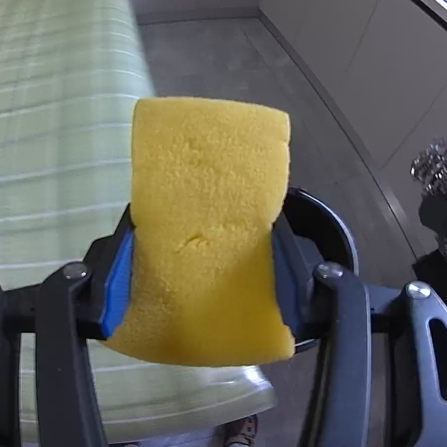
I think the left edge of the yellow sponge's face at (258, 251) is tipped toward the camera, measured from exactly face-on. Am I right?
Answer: yep
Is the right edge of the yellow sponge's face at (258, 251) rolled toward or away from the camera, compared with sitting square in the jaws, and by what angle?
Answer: 2° away
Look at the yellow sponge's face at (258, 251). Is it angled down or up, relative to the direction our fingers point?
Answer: up
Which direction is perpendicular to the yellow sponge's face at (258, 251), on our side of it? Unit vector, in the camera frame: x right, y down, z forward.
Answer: (0.12, -0.16, -0.98)
